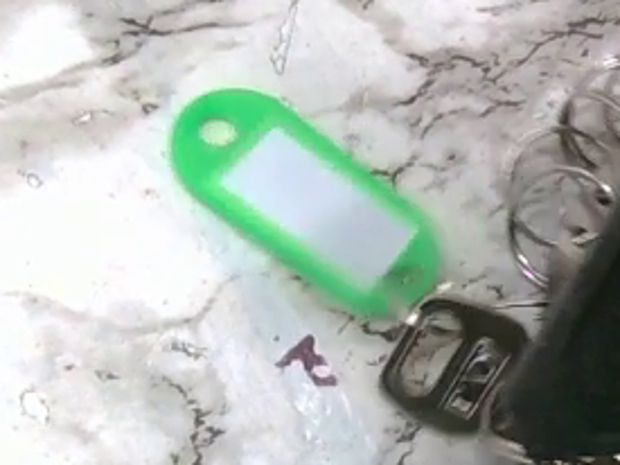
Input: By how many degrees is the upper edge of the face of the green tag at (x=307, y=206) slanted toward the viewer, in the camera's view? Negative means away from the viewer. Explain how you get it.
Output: Normal (right, down, forward): x=0.15, y=-0.40, z=-0.90
Result: -25
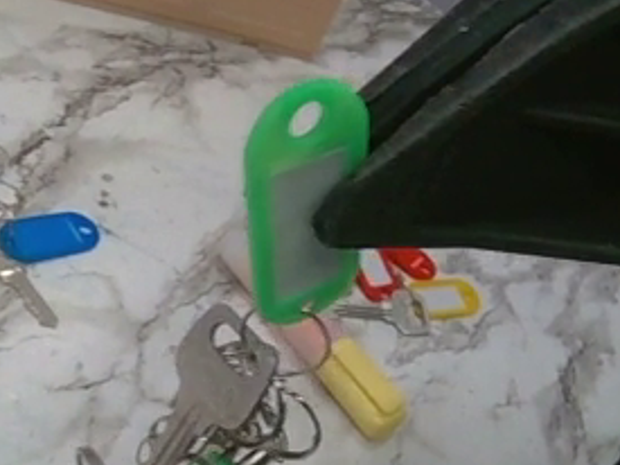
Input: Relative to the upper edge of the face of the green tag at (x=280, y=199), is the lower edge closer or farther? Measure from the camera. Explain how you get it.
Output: Normal (right, down, forward): x=0.52, y=0.54, z=-0.66
Result: Farther.
